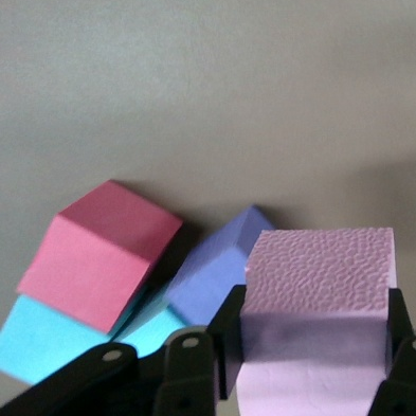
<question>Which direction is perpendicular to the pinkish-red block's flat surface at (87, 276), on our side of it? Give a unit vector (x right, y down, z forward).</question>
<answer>x=-0.27, y=0.39, z=-0.88</answer>
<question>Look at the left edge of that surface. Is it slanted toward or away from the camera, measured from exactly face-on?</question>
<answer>Away.</answer>
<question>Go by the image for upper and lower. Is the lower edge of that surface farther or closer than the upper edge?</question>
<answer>Farther.</answer>
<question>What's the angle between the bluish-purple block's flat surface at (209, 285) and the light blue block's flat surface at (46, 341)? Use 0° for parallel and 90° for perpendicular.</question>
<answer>2 degrees.</answer>
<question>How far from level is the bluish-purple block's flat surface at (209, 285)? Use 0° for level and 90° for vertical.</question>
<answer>2 degrees.</answer>
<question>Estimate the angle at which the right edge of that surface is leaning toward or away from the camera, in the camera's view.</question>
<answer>17 degrees toward.</answer>
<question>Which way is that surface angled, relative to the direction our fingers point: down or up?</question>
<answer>Down.</answer>
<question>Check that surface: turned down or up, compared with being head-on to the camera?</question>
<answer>Down.</answer>
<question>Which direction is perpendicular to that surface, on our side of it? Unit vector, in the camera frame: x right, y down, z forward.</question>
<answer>x=-0.27, y=0.35, z=-0.90</answer>
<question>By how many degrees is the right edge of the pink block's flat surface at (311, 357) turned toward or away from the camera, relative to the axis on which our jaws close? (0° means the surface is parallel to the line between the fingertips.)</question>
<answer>3 degrees toward.</answer>
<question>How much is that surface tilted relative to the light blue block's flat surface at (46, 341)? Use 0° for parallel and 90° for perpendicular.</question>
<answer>5 degrees.</answer>
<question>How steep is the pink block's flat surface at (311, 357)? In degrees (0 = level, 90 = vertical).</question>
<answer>5 degrees.</answer>
